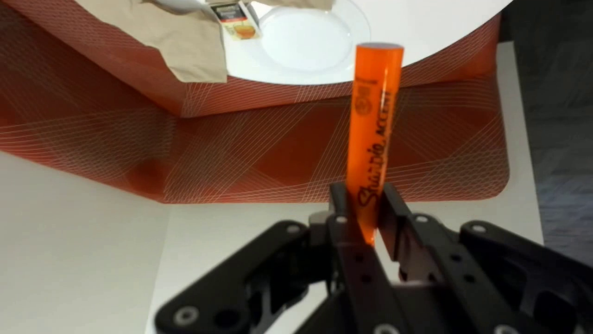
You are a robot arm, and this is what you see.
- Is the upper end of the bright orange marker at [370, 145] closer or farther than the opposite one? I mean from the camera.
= closer
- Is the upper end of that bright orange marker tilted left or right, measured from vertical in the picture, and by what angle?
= 5° right
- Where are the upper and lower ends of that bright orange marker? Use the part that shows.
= [379, 43] and [361, 242]
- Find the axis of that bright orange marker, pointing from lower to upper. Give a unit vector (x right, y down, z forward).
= [0.00, -0.91, -0.40]
